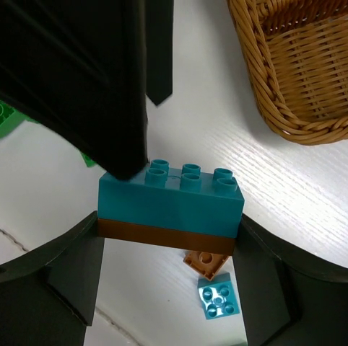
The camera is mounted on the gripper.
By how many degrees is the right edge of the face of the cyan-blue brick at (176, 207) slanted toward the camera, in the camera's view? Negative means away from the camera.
3
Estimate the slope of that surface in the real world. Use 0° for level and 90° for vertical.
18 degrees
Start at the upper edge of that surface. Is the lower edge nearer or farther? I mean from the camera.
Farther
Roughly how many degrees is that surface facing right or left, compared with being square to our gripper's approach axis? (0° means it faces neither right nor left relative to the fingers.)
Left by 5 degrees
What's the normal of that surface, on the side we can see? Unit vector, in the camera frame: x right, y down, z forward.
x=-0.06, y=0.32, z=-0.95
